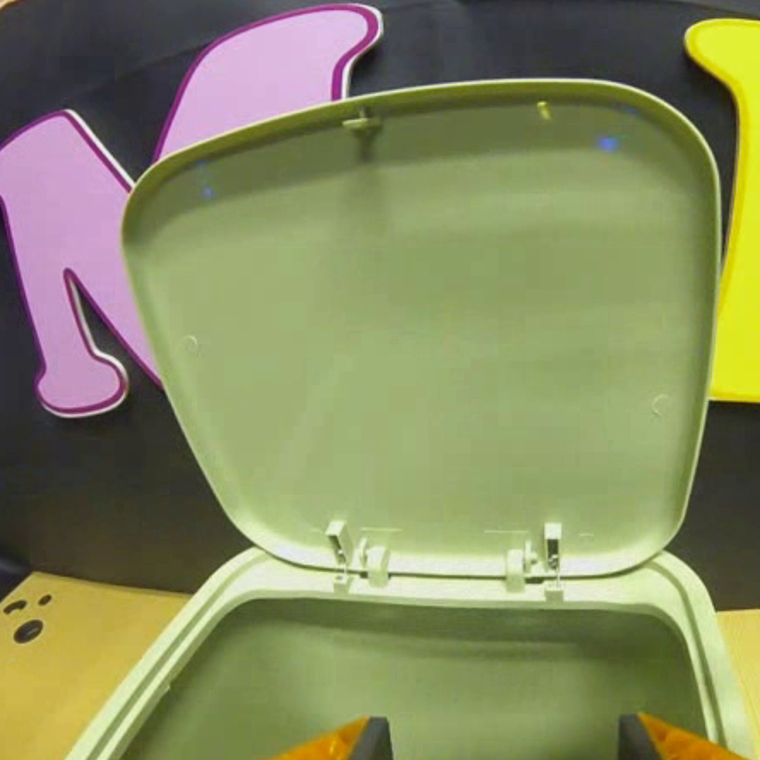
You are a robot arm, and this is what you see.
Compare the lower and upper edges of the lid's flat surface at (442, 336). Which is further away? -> The lower edge.
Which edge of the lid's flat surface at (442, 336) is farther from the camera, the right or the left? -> The left edge.
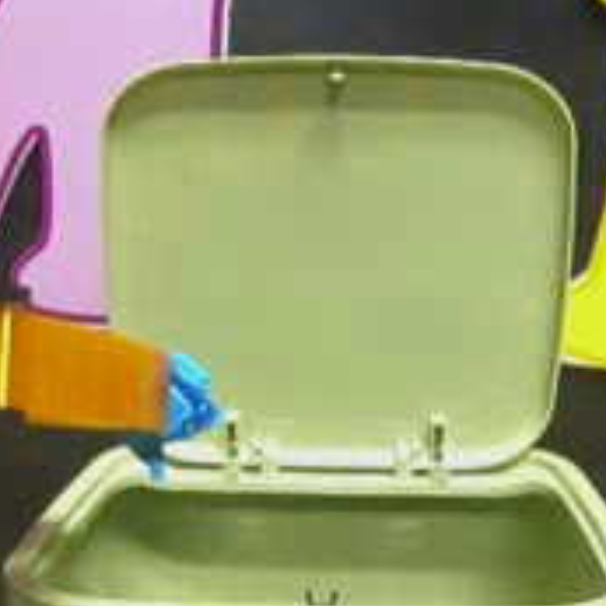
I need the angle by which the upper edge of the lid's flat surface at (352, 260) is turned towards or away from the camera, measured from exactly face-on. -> Towards the camera by 10 degrees.
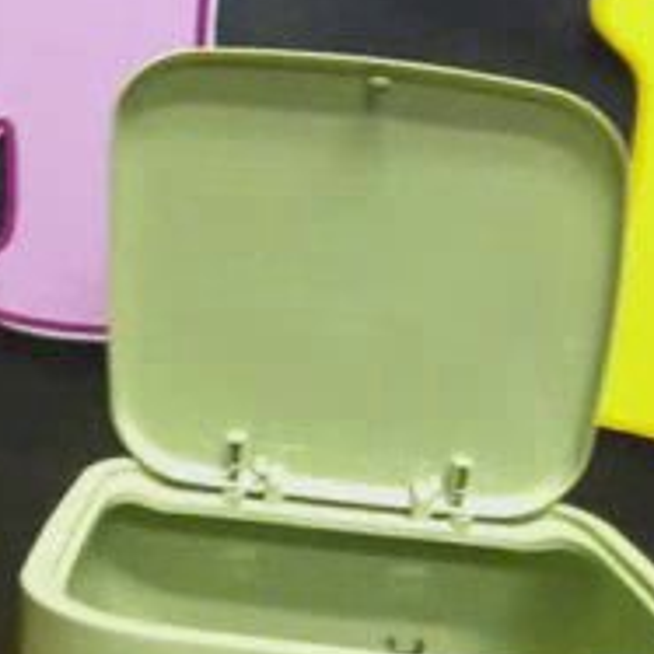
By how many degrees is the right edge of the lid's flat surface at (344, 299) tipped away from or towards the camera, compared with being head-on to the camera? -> Away from the camera by 3 degrees.
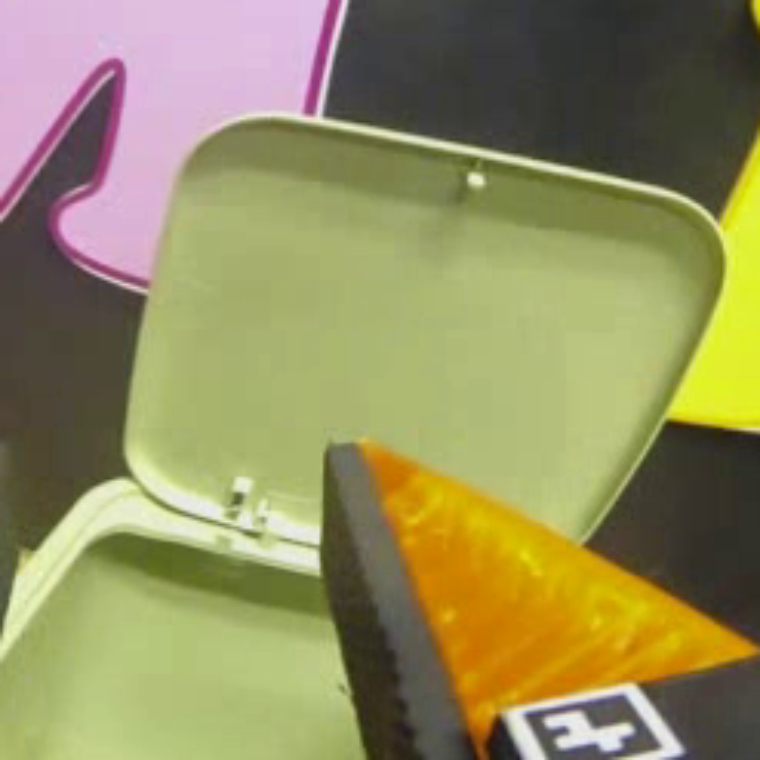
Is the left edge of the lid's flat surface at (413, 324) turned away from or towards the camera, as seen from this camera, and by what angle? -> Away from the camera by 4 degrees.
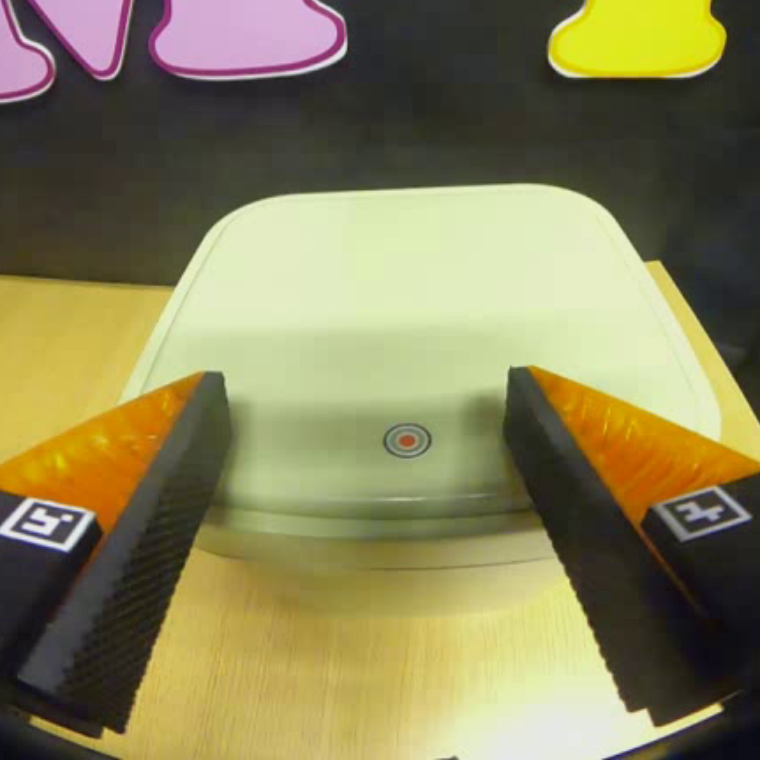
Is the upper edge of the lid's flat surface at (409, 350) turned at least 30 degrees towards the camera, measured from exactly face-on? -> No.
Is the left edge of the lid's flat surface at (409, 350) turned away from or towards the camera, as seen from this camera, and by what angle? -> Away from the camera by 2 degrees.
